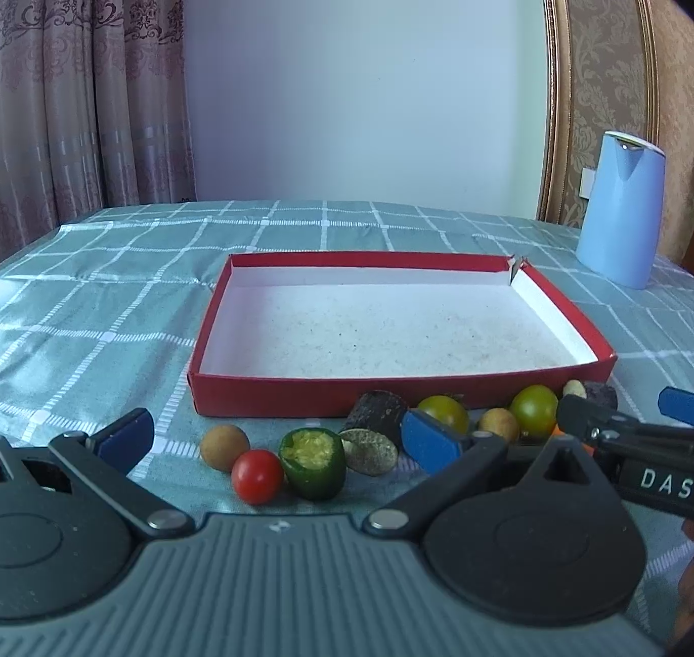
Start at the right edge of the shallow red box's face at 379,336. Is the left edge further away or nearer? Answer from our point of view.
Nearer
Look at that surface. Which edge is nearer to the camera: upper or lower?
The lower edge
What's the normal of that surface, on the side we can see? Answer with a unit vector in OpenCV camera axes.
(0.08, -0.83, -0.55)
